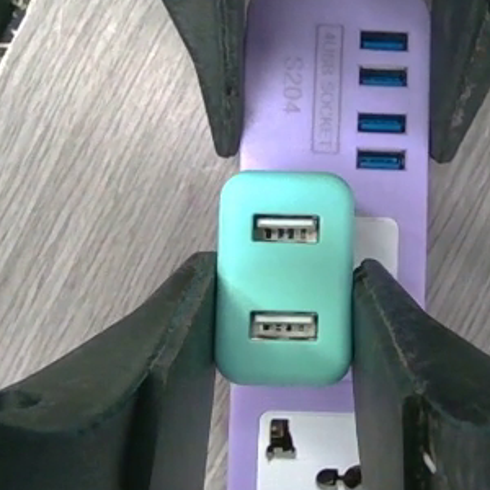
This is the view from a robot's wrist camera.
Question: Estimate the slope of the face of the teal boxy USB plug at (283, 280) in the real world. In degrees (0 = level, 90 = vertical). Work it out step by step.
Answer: Normal (right, down, forward): (-0.04, -0.07, -1.00)
Up: (-0.04, 0.11, -0.99)
Result: 10°

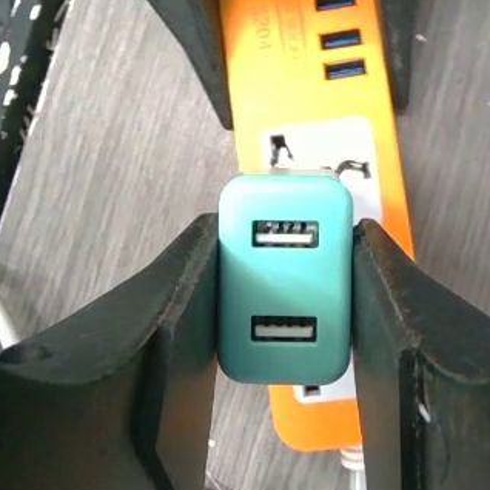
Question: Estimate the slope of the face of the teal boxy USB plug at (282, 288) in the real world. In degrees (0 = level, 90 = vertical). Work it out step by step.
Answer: Normal (right, down, forward): (-0.06, 0.10, -0.99)
Up: (-0.18, 0.08, -0.98)
Result: 7°

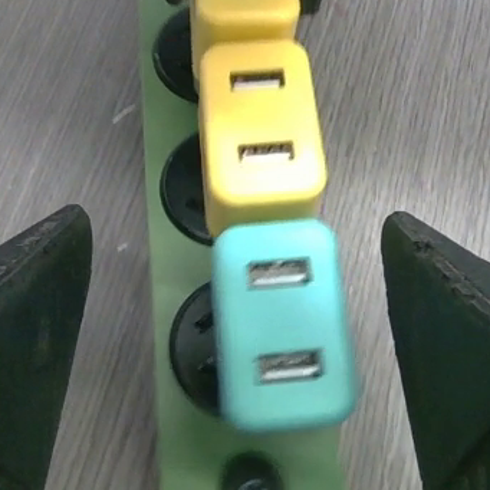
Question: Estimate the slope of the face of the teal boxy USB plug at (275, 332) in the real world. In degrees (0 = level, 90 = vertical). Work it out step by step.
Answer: Normal (right, down, forward): (0.07, -0.19, -0.98)
Up: (-0.05, -0.22, -0.97)
Result: 7°

